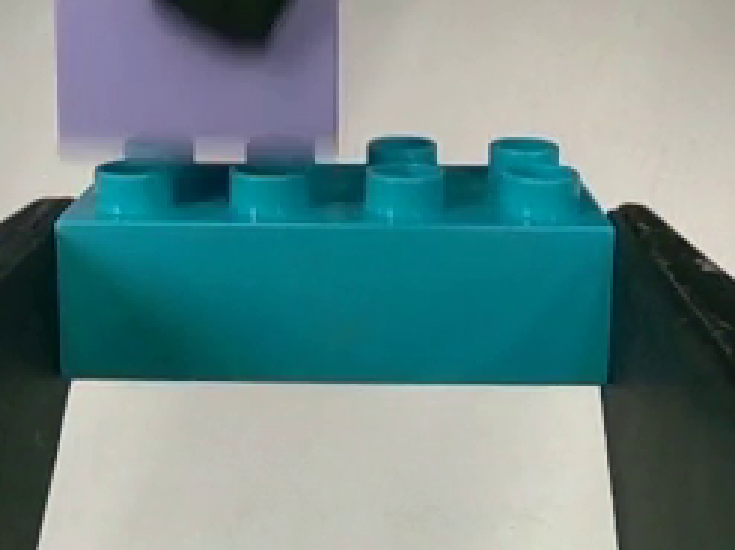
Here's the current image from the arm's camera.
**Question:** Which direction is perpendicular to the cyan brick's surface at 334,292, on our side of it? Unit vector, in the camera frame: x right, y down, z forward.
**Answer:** (-0.01, 0.33, -0.94)

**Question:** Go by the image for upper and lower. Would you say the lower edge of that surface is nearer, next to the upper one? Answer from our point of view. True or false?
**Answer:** false

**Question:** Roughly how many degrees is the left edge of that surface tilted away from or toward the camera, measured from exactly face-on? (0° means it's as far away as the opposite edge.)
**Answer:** 3 degrees away

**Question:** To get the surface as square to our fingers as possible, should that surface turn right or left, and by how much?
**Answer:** turn it 1 degree right

